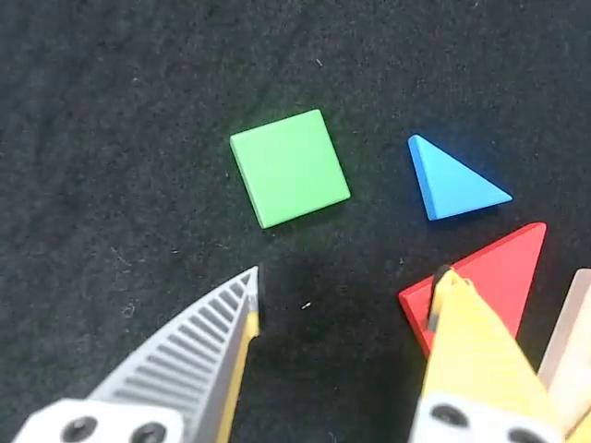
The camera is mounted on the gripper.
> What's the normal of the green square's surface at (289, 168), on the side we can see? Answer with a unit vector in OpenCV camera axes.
[0.20, -0.07, -0.98]
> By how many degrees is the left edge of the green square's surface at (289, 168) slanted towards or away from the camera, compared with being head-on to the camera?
Towards by 11°.
